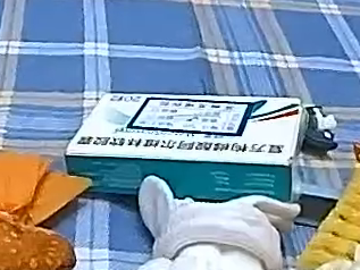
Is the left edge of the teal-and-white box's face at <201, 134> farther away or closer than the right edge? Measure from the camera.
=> farther away
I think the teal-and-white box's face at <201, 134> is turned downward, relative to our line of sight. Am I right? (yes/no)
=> no
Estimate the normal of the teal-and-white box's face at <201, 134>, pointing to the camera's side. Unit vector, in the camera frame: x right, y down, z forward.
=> (-0.10, -0.85, -0.52)
